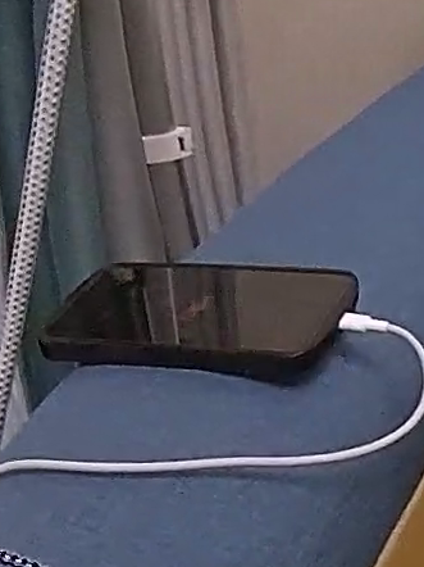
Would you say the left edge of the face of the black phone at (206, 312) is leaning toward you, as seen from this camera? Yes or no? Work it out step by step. Normal (right, down, forward): [-0.19, -0.86, -0.47]
Result: no
